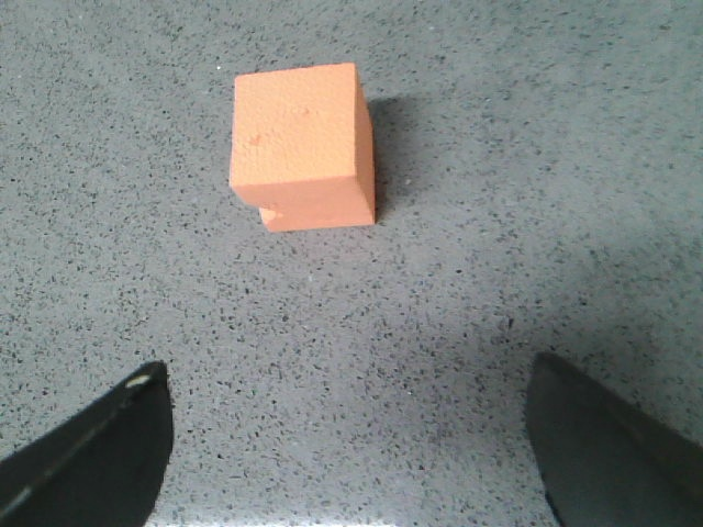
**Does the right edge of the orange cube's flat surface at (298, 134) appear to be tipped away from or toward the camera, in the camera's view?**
toward

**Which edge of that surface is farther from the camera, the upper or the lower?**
upper

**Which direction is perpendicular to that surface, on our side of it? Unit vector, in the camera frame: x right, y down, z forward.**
(-0.16, -0.30, -0.94)

